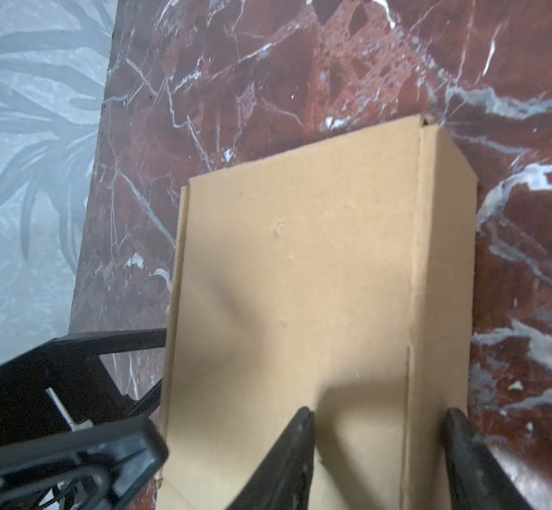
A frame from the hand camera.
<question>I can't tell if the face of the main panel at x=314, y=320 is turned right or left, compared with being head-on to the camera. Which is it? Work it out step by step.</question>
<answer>Normal (right, down, forward): (-0.78, -0.09, -0.62)
Result: left</answer>
